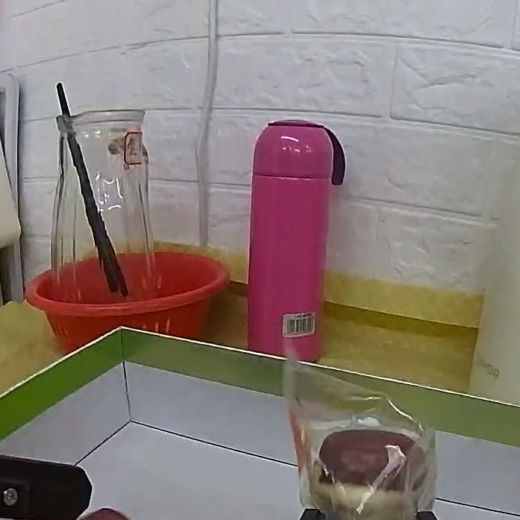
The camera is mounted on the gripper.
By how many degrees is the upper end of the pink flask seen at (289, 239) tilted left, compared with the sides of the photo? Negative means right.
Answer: -6
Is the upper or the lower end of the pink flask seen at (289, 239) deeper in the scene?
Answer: The lower end.
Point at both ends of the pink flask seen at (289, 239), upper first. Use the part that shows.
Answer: (303, 121) and (278, 358)
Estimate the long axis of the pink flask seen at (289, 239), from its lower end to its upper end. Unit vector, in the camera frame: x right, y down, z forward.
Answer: x=0.08, y=-0.98, z=-0.18
